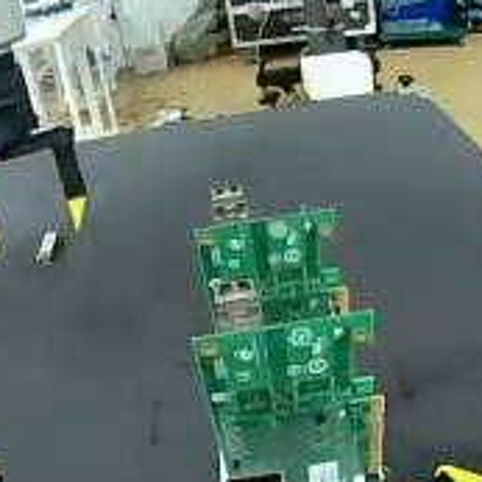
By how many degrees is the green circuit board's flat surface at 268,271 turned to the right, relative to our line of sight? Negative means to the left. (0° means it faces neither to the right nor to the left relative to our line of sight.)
5
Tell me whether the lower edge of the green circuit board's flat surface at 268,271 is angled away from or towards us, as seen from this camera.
Away from us
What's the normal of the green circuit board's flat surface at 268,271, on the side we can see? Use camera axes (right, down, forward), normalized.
[0.03, 0.50, -0.86]
